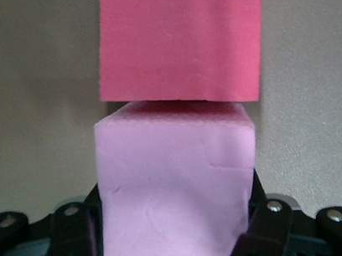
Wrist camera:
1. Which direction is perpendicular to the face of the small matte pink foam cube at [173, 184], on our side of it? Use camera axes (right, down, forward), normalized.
(-0.09, 0.28, -0.96)
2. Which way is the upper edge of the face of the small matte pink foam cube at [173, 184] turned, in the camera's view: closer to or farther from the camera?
closer to the camera
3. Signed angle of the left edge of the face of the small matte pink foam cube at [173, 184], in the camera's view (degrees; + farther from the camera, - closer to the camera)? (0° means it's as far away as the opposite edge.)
5
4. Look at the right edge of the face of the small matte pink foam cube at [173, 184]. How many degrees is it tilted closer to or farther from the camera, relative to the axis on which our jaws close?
0 degrees
